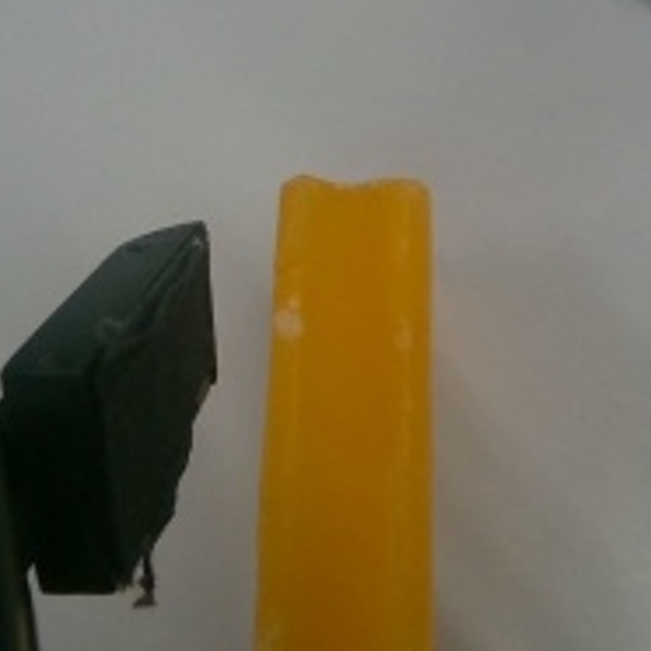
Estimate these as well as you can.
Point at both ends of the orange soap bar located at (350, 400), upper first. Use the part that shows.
(360, 178) and (340, 650)
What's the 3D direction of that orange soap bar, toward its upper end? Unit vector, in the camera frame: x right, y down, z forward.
x=0.05, y=-0.98, z=0.20
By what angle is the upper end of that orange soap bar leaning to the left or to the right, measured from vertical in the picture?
to the right by 2 degrees
